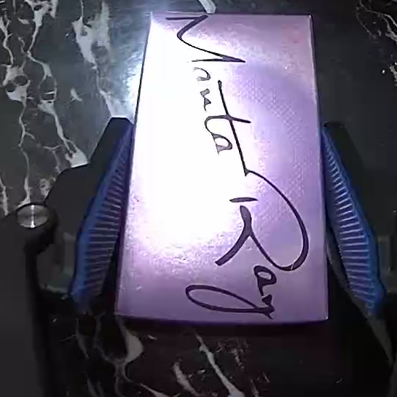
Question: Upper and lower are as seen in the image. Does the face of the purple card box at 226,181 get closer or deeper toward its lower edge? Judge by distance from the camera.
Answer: Closer.

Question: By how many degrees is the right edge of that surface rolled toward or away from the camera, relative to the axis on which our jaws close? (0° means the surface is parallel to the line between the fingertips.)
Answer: 0 degrees.

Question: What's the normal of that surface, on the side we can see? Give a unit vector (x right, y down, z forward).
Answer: (-0.03, -0.18, -0.98)

